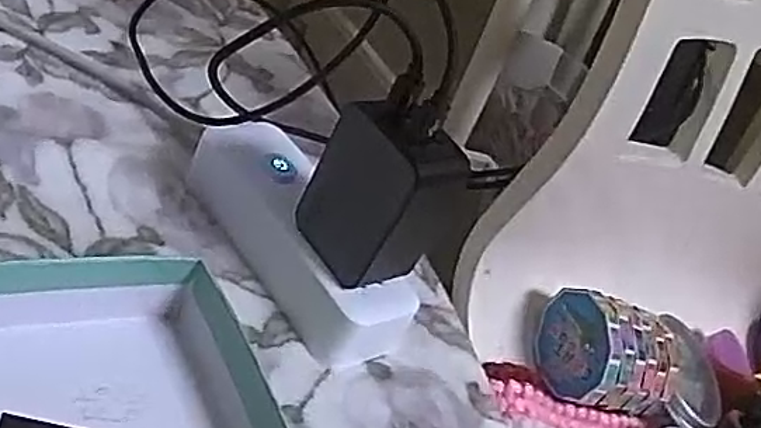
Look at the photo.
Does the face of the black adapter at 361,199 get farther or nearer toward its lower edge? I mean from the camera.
Farther
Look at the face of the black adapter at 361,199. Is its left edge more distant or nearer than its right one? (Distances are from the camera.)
More distant
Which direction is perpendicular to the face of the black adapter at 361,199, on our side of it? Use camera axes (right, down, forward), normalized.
[-0.62, 0.16, -0.77]
